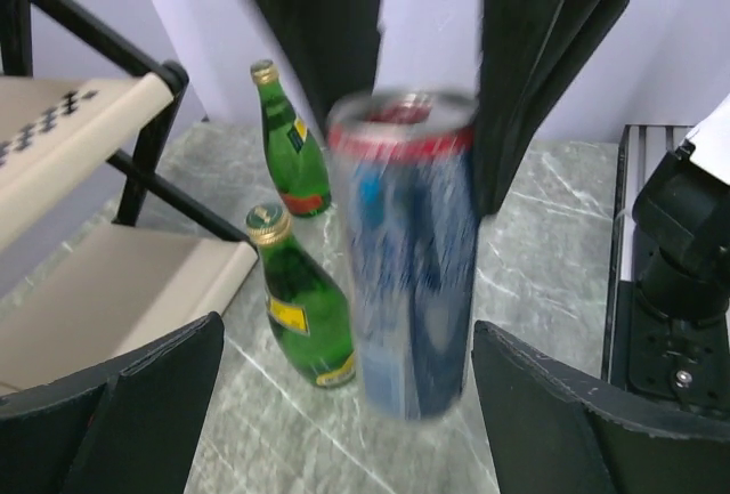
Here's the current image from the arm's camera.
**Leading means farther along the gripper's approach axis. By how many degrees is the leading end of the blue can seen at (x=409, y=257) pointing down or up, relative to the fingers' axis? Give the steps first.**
Ends: upper (x=399, y=91); lower (x=419, y=419)
Axis, lower to upper (right, down, forward): [-0.11, -0.85, -0.51]
Fingers: [0.01, -0.73, 0.69]
Result: 74 degrees up

